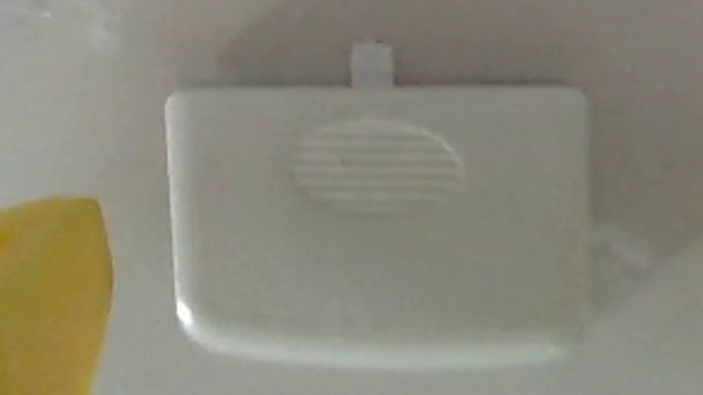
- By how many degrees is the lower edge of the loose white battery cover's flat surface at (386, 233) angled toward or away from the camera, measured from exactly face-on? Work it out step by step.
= Normal (right, down, forward): (-0.08, 0.39, -0.92)
Result: 25 degrees away
